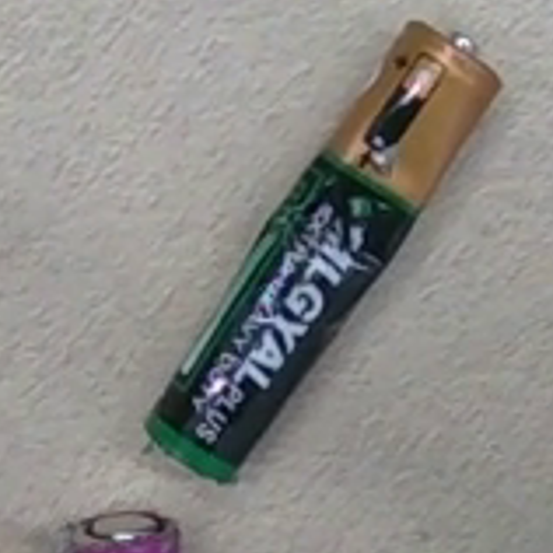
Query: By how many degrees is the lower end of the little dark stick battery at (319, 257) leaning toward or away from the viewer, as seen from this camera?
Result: 0°.
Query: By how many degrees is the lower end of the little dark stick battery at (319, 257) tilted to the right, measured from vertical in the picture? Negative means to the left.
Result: -34
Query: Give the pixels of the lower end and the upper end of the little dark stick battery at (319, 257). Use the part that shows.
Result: (182, 462) and (465, 39)
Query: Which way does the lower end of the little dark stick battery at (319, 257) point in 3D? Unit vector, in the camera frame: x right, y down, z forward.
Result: x=-0.56, y=0.83, z=0.02
